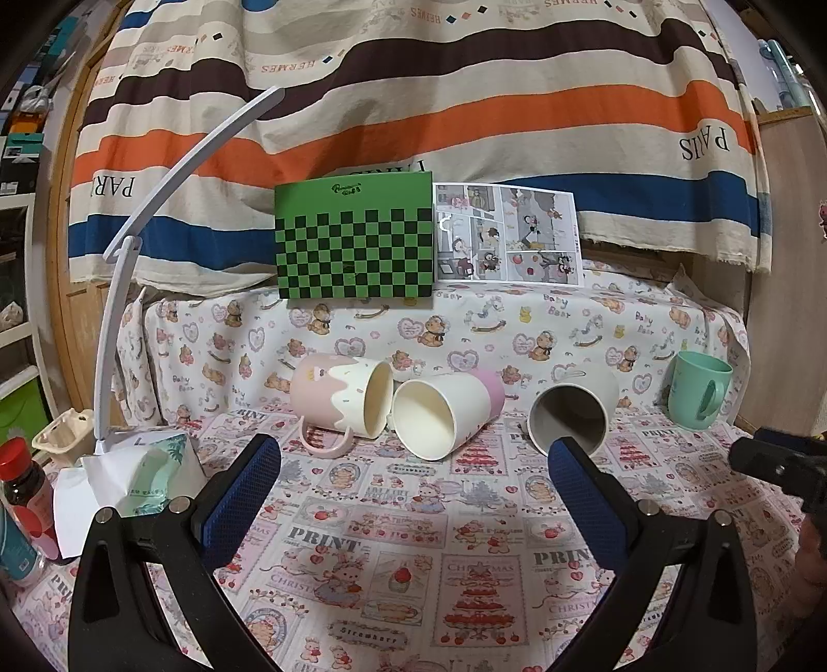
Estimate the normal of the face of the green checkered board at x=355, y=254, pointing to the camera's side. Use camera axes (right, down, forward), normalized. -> [-0.07, 0.33, -0.94]
